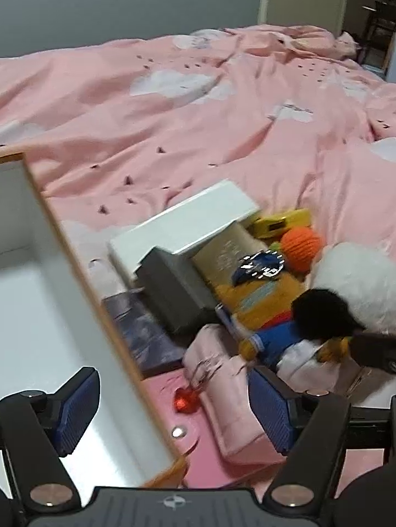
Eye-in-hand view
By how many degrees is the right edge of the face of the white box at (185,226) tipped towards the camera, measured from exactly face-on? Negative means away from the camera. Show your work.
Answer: Normal (right, down, forward): [-0.06, -0.58, -0.81]
Result: 7
